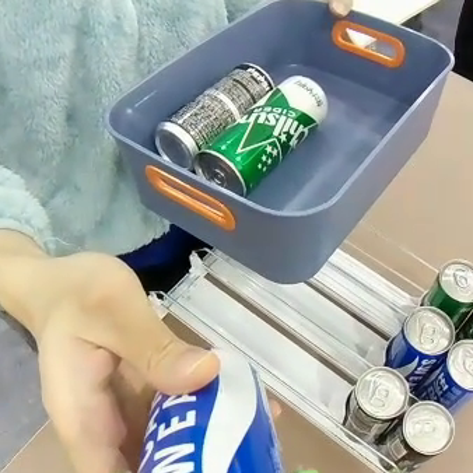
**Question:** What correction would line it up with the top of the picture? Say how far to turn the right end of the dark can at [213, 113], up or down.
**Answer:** turn it 39° down

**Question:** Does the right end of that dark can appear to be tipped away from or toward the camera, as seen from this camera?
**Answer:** away

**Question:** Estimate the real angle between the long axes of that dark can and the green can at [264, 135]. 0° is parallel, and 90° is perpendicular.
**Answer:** 2°

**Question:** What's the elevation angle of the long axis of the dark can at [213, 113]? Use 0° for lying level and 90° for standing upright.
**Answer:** 0°

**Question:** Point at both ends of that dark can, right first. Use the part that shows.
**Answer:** [265, 72] and [161, 156]

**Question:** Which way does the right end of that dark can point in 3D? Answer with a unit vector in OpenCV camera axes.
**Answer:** x=0.62, y=-0.65, z=0.43

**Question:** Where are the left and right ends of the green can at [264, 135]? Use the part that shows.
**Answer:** [211, 186] and [318, 86]

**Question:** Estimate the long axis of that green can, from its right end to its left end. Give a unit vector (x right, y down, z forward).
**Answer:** x=-0.62, y=0.67, z=-0.41

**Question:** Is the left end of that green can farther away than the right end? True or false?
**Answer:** false

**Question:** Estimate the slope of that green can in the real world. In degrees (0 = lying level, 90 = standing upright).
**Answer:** 2°

